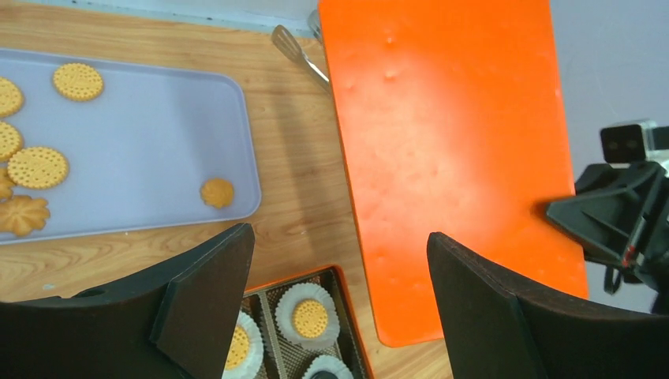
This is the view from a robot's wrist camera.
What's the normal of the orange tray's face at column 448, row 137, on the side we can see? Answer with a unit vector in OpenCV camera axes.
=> x=0.09, y=0.06, z=-0.99
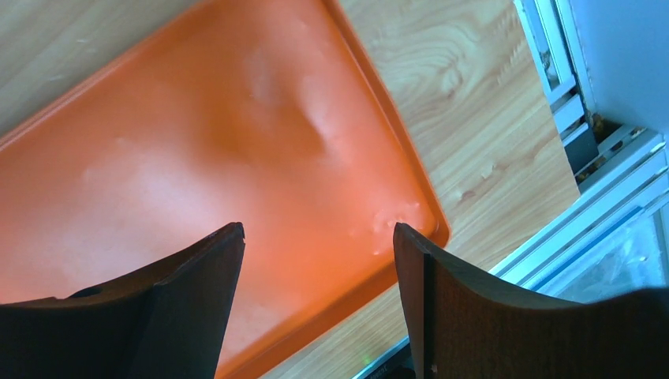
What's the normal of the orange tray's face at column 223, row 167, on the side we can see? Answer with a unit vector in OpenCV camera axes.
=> x=0.29, y=0.43, z=-0.86
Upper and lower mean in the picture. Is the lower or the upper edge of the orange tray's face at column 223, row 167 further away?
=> lower
